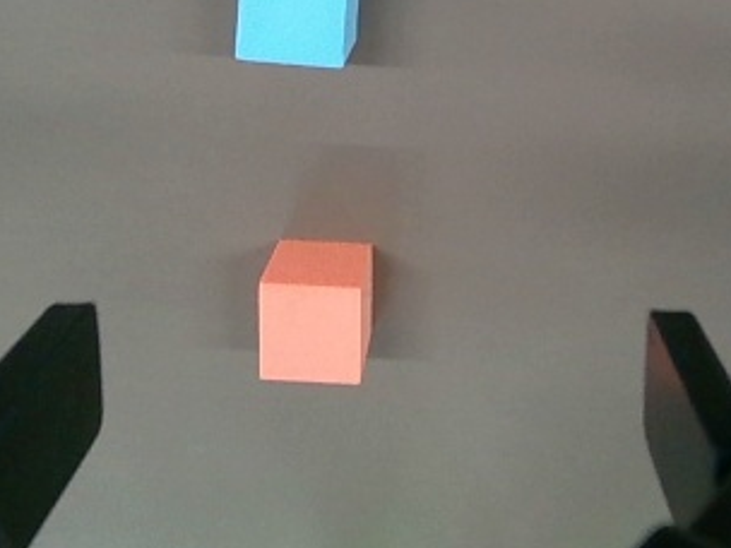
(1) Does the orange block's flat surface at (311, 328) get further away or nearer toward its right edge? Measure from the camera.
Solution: nearer
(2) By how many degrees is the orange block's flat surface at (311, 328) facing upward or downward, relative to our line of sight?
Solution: down by 27 deg
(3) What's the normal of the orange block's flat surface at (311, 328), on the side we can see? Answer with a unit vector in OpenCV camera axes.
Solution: [-0.11, 0.40, -0.91]
